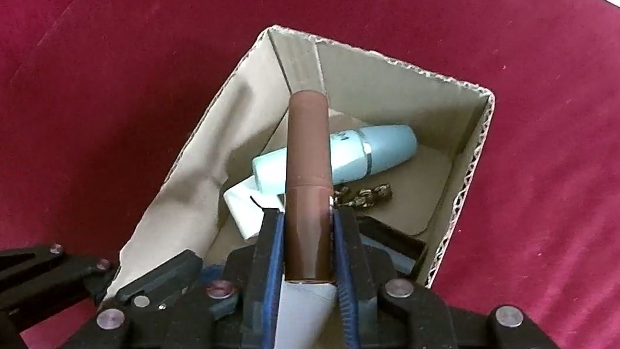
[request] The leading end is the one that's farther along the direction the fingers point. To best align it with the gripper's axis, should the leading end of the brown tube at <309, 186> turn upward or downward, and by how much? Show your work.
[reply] Ends: upper <310, 91>; lower <307, 282>
Axis, lower to upper (right, down, forward): [0.01, -0.88, 0.47]
Fingers: [0.00, -0.38, 0.92]
Result: Turn it 39 degrees down.
